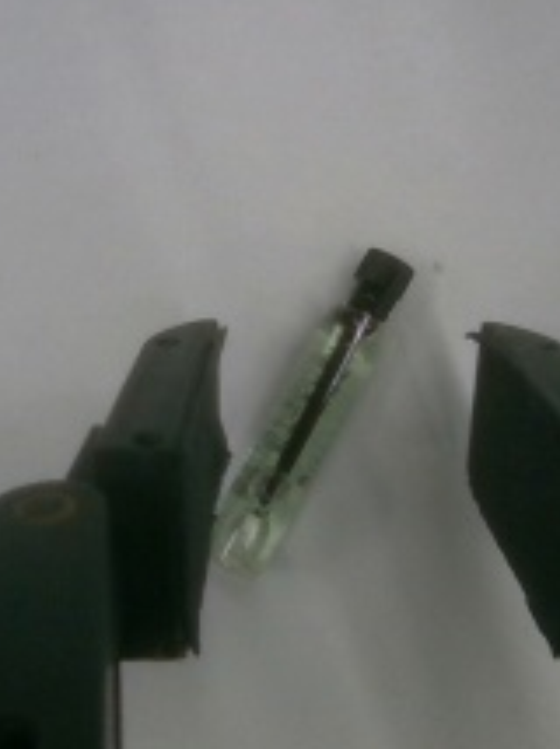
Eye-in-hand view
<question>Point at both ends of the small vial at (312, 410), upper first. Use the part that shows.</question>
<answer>(392, 256) and (229, 569)</answer>
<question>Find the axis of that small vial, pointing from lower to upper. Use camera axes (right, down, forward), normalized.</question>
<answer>(0.46, -0.89, -0.04)</answer>
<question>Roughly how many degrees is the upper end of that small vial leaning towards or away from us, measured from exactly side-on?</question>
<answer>Towards by 4 degrees</answer>
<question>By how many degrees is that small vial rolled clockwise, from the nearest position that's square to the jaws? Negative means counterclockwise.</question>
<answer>29</answer>
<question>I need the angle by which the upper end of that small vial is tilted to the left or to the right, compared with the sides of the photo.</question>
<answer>Right by 28 degrees</answer>
